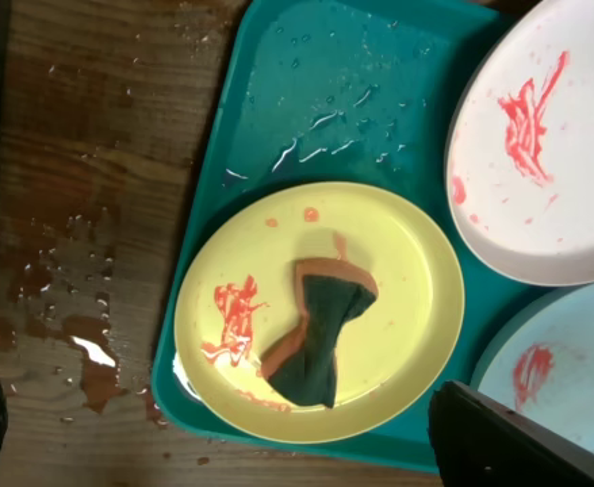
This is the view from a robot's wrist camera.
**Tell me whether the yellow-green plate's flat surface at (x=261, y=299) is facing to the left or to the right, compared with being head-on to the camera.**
Right.

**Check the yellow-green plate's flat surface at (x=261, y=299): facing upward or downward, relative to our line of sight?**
Down.

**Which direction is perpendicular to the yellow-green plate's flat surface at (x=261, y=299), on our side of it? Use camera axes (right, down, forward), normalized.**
x=0.22, y=0.32, z=-0.92

